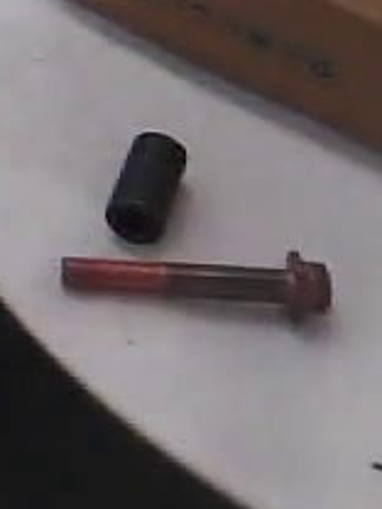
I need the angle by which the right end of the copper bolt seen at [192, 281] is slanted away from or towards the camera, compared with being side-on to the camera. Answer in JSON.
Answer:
{"direction": "away", "degrees": 7}
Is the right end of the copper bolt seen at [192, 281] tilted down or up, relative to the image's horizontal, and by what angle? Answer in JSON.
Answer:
{"direction": "down", "degrees": 4}
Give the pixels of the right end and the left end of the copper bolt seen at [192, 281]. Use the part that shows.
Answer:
[331, 290] and [62, 273]
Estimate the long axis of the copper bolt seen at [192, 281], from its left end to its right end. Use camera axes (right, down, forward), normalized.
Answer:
x=0.99, y=0.01, z=0.11
